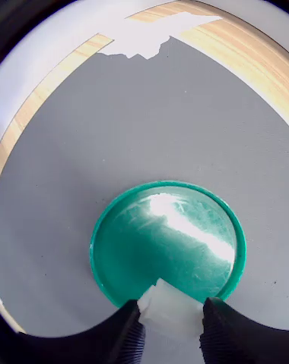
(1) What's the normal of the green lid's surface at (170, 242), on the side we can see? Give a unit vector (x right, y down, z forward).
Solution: (-0.09, -0.06, -0.99)
